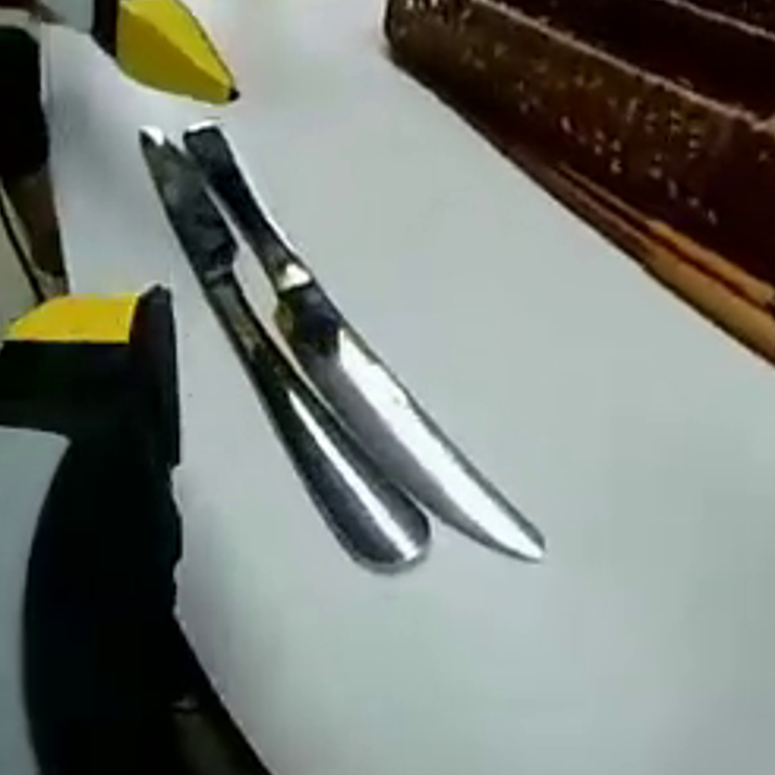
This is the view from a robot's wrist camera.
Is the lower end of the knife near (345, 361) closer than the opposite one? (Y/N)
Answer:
Y
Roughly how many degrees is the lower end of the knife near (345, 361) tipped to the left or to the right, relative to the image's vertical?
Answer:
36 degrees right
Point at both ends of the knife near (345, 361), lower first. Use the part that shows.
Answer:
(525, 570) and (198, 126)
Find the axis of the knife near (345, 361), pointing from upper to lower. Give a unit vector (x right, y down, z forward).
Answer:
x=0.49, y=0.66, z=-0.57
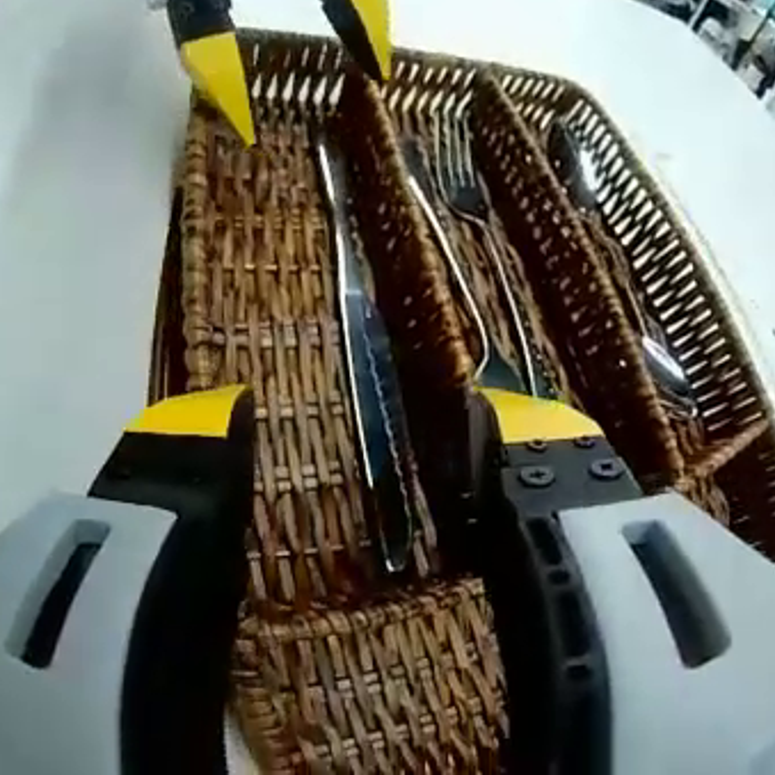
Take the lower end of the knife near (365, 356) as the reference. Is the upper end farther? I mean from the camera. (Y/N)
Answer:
Y
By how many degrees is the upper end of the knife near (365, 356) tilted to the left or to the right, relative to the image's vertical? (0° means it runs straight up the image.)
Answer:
10 degrees left
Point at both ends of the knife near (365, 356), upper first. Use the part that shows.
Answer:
(326, 137) and (406, 569)
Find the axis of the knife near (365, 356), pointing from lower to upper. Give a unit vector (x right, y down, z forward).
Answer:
x=-0.19, y=-0.94, z=0.27
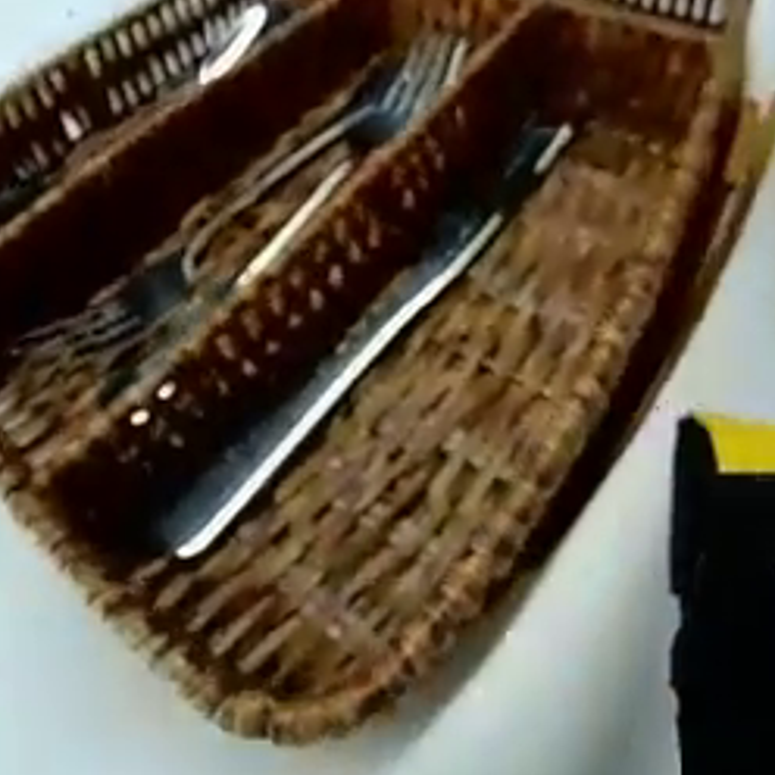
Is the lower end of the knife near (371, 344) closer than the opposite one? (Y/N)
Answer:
Y
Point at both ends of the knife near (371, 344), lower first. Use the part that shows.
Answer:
(161, 545) and (563, 123)
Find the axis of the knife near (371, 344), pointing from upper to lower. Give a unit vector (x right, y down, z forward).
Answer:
x=-0.62, y=0.70, z=-0.36
